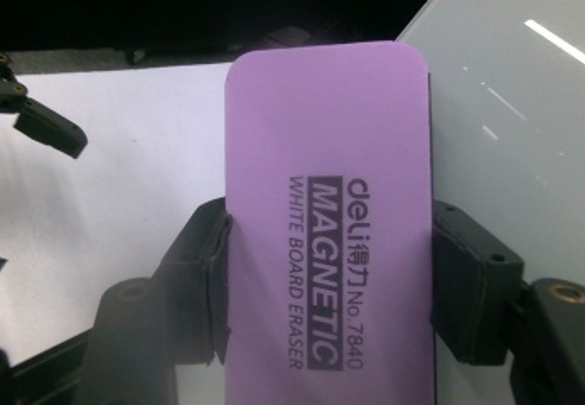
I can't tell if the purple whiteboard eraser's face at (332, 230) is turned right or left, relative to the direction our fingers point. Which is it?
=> left
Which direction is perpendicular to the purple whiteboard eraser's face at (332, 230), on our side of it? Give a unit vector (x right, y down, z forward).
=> [-0.13, -0.01, -0.99]
